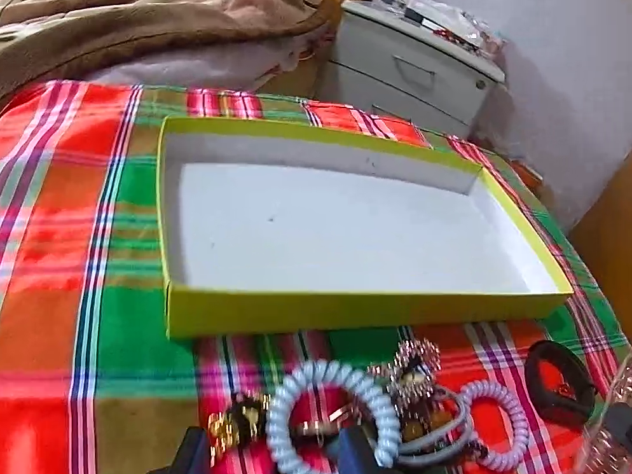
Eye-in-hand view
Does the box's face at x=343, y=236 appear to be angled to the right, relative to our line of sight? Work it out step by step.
Normal (right, down, forward): [0.31, -0.71, -0.63]
Result: Yes.
